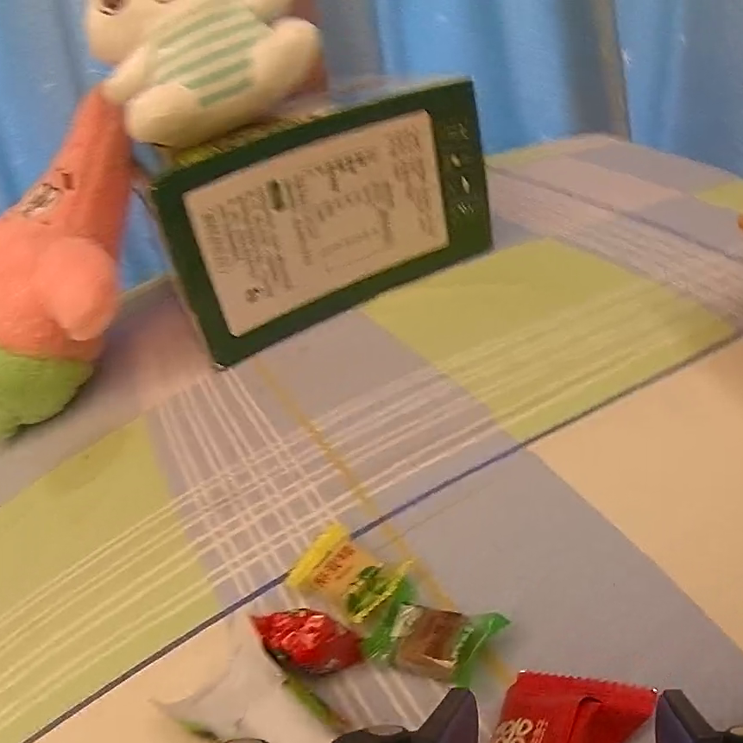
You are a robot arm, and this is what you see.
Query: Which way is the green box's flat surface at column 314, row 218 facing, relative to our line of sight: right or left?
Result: Right.
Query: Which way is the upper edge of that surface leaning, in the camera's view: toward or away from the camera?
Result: Toward.
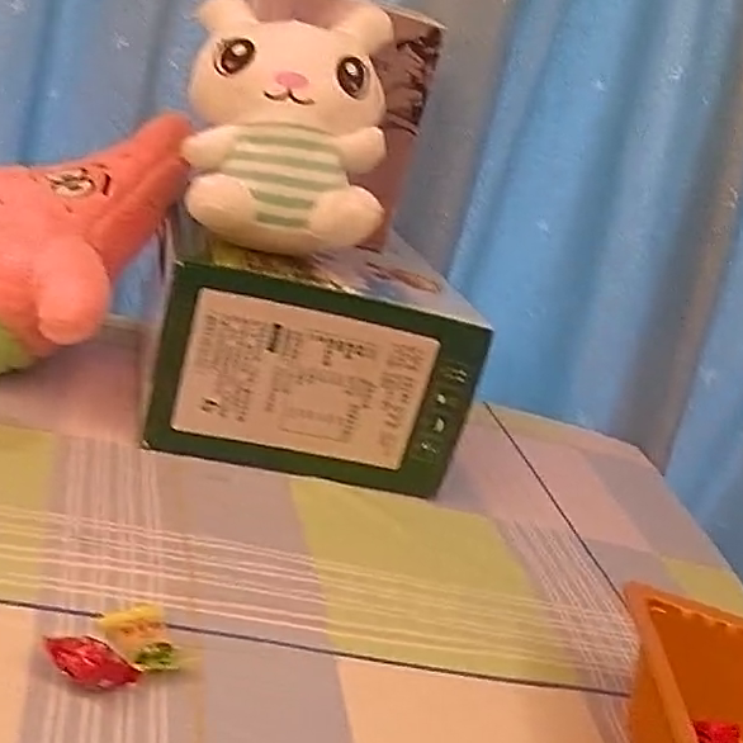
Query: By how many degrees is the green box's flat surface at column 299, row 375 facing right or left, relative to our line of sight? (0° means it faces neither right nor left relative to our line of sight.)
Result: Right by 10 deg.
